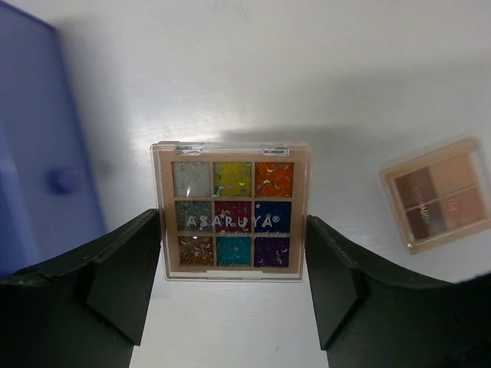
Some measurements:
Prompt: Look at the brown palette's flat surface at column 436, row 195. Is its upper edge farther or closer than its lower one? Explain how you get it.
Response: Normal (right, down, forward): (-0.08, 0.16, -0.98)
Result: Closer.

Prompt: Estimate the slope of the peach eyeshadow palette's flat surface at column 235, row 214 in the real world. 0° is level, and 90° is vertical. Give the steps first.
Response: Normal (right, down, forward): (-0.03, 0.29, -0.96)
Up: (-0.08, 0.18, -0.98)
Result: 7°.

